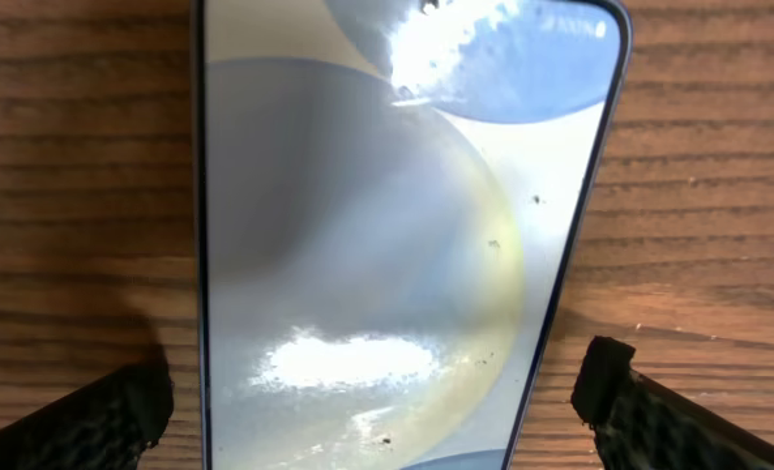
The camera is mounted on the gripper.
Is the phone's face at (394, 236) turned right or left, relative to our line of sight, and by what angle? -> 11 deg right
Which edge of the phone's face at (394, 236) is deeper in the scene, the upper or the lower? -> Lower
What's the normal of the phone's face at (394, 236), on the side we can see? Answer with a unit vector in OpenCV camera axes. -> (0.16, 0.36, -0.92)
